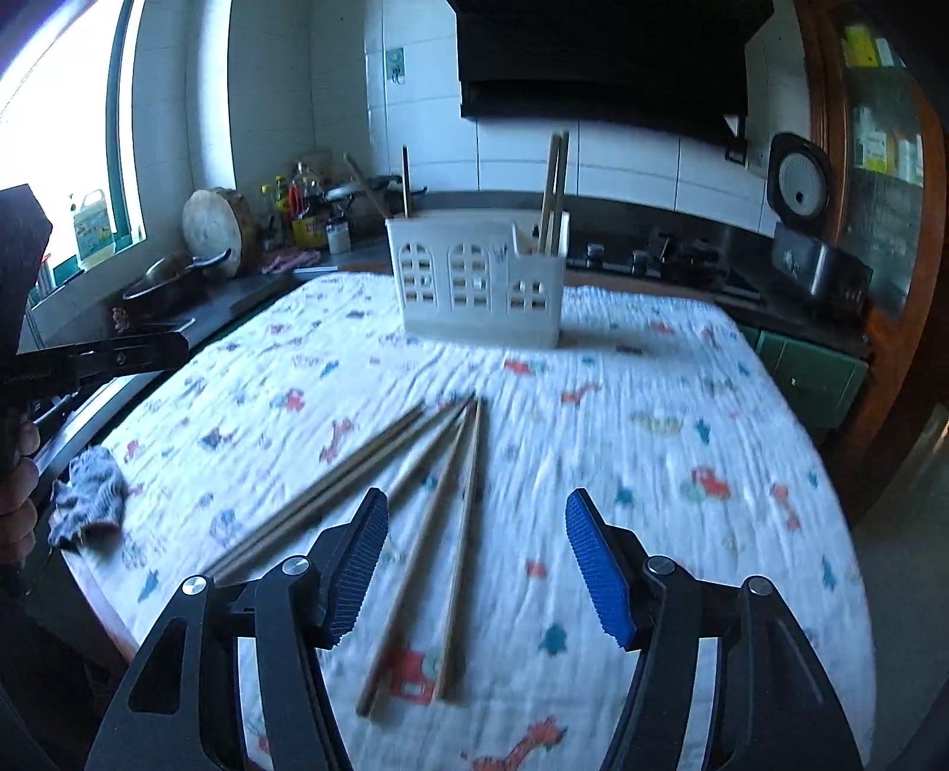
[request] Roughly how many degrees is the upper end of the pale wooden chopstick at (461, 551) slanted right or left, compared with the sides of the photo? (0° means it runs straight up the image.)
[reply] 8° right.
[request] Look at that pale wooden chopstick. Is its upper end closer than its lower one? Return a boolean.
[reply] False
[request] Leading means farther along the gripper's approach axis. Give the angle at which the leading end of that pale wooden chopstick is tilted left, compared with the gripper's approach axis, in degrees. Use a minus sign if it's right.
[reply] -6
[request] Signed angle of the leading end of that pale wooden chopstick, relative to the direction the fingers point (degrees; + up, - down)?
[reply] 24
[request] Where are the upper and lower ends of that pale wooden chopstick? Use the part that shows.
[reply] (480, 399) and (441, 700)
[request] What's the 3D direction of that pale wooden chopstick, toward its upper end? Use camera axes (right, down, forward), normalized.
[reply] [0.09, -0.58, 0.81]
